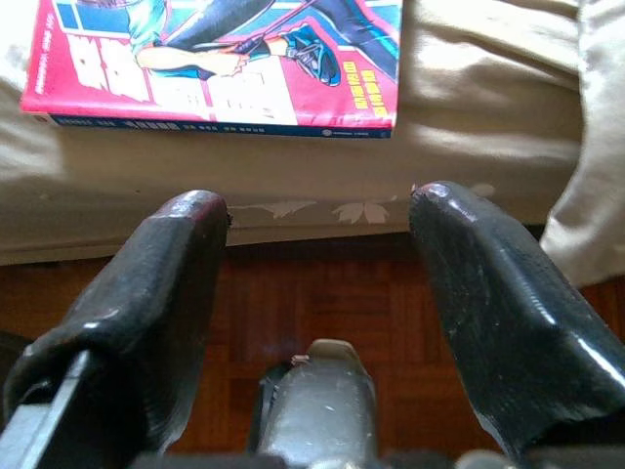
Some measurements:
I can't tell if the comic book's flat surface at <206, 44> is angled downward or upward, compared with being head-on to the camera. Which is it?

Up.

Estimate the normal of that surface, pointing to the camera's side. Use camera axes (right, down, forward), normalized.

(-0.03, -0.09, -1.00)

